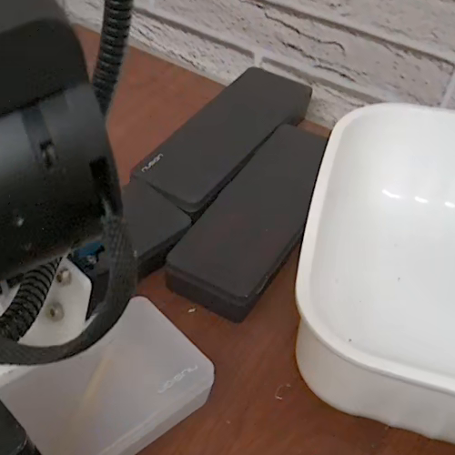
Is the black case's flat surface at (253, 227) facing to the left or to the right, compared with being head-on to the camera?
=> right
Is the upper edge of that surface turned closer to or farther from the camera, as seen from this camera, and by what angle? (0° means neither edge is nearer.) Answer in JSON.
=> {"direction": "farther", "degrees": 49}
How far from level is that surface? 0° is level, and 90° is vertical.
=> 3°
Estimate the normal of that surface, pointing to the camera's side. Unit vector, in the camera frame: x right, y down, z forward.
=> [0.13, -0.74, -0.65]
